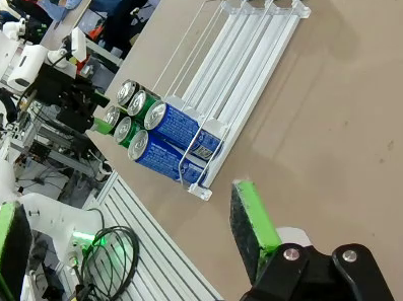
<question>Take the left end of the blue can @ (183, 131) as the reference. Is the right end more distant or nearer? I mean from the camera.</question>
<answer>more distant</answer>
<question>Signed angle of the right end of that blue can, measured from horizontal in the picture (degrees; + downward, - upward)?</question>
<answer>31</answer>
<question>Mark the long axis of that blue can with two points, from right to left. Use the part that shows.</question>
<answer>(218, 152) and (148, 110)</answer>
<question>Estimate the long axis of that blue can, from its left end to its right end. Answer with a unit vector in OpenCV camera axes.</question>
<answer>(0.72, 0.43, 0.54)</answer>
